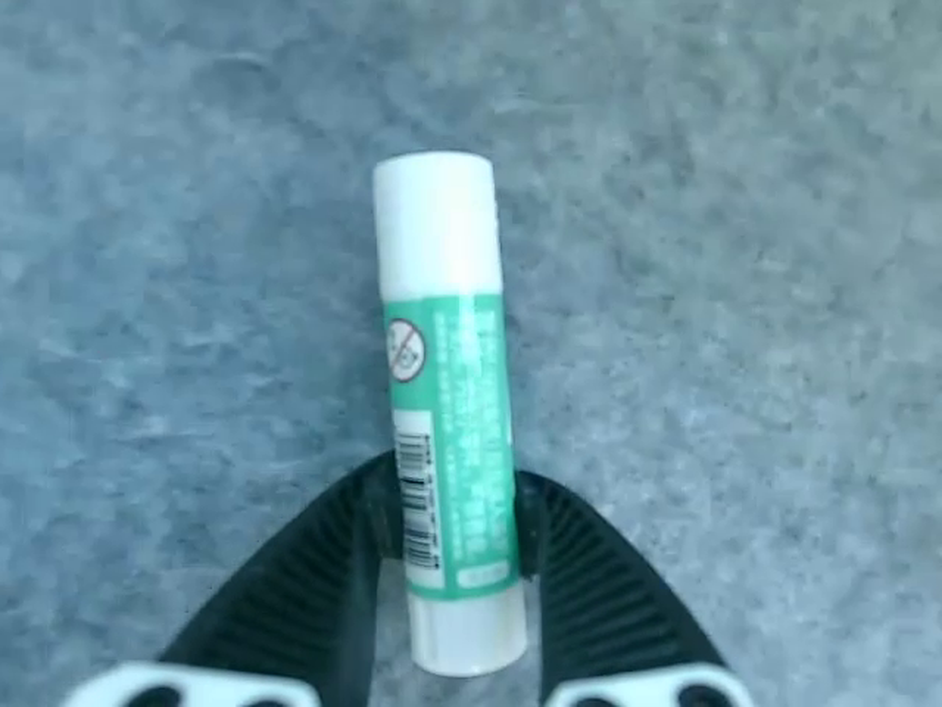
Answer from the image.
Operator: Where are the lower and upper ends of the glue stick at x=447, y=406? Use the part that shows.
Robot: x=469, y=675 and x=425, y=153
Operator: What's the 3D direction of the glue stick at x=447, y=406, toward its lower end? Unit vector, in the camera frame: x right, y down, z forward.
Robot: x=0.08, y=0.99, z=0.07
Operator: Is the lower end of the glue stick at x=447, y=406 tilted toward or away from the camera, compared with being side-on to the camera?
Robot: away
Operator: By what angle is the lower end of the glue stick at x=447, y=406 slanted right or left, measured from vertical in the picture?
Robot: 5 degrees right
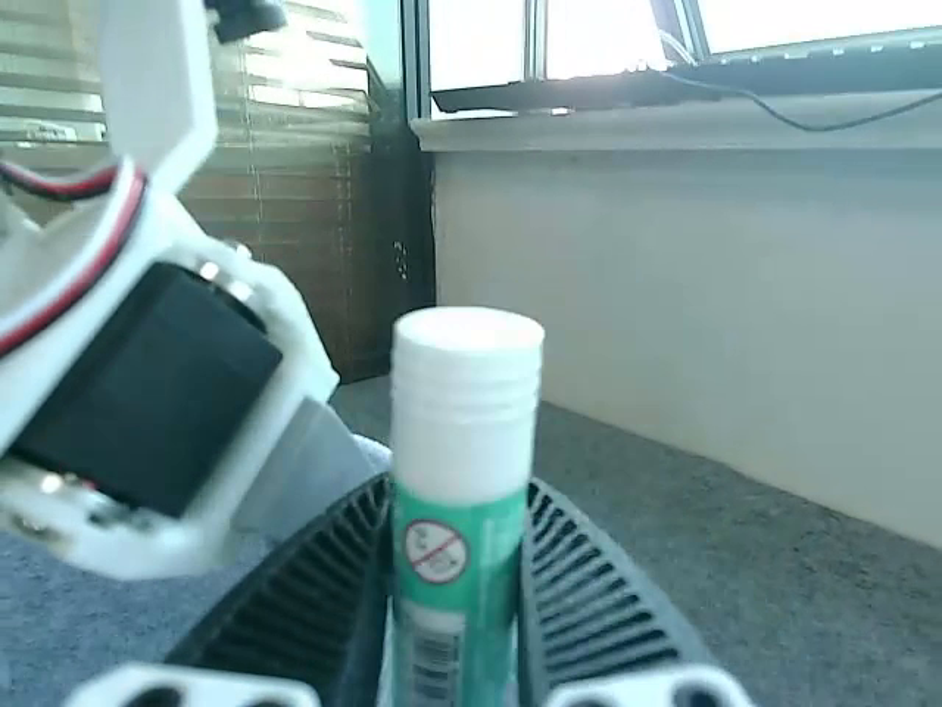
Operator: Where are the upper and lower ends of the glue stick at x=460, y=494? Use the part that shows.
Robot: x=469, y=308 and x=450, y=706
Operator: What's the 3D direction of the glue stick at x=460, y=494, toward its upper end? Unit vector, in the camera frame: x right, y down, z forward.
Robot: x=0.05, y=-0.96, z=-0.26
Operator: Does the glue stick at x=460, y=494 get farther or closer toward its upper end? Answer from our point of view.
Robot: closer
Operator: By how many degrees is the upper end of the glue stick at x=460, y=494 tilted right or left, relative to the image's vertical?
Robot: 3 degrees right
